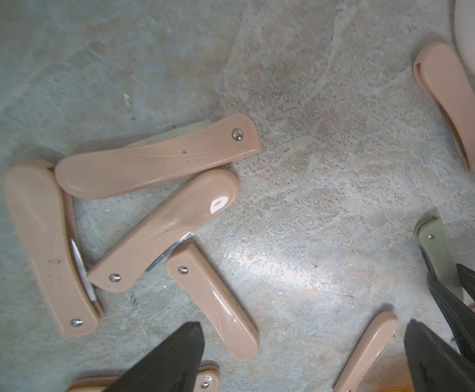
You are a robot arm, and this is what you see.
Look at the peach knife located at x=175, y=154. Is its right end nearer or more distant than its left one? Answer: Nearer
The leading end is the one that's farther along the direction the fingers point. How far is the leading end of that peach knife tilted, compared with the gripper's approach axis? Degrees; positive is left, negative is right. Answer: -73
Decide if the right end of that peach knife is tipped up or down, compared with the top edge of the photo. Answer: Up
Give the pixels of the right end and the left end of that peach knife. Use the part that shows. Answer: x=257, y=131 and x=61, y=188
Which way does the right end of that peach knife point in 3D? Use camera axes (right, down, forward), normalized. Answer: (0.94, -0.31, -0.11)
